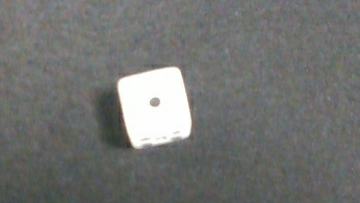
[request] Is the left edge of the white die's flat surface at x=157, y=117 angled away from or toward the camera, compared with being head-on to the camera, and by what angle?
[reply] Away from the camera by 4 degrees
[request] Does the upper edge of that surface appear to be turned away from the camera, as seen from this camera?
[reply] Yes
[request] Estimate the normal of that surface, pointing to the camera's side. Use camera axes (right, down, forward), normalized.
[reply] [-0.04, -0.22, -0.98]
